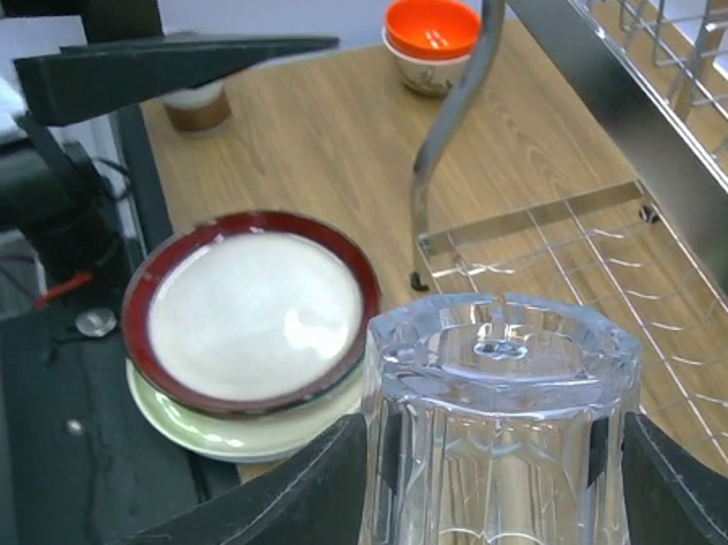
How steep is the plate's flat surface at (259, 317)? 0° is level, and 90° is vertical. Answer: 3°
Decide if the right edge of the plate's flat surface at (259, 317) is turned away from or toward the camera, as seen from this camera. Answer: toward
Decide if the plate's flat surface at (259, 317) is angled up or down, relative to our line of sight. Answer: up
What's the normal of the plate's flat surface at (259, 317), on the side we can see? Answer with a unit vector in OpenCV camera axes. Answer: [-0.07, -0.60, -0.80]
